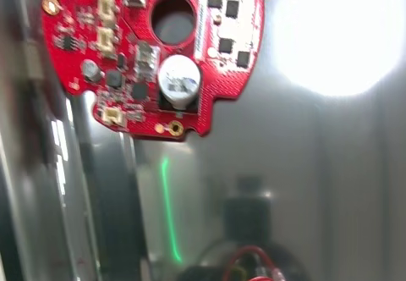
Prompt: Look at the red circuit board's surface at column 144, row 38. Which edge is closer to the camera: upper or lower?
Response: The lower edge

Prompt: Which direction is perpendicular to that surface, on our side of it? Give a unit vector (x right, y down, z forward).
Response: (0.05, -0.14, -0.99)

